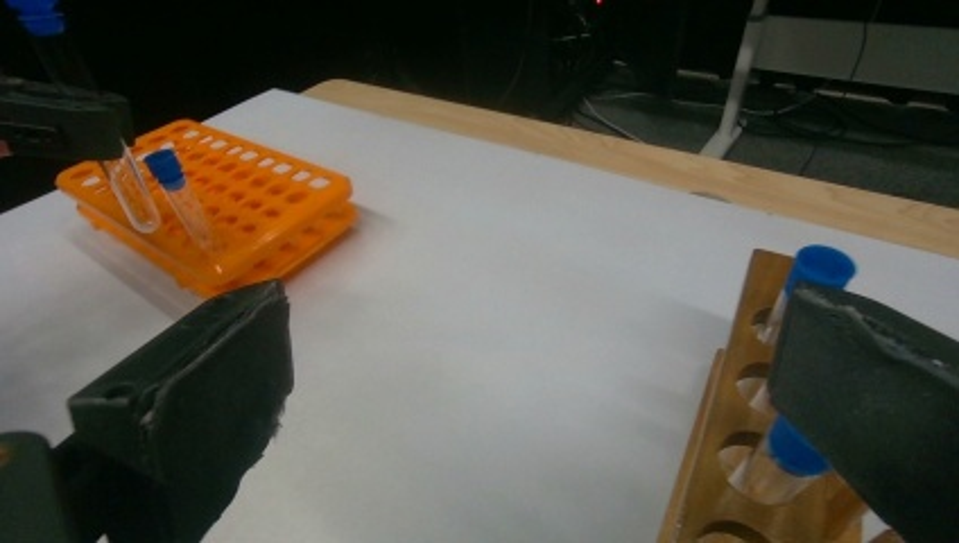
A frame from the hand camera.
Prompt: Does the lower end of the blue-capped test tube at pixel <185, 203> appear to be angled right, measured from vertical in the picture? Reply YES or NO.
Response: YES

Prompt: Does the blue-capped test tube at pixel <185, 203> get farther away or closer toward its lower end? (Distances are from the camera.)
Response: farther away

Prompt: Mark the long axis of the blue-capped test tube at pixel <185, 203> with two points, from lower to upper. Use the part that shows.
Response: <212, 252> and <156, 151>

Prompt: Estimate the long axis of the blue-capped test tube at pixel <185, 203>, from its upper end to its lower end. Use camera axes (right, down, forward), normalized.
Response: (-0.01, 0.67, 0.74)

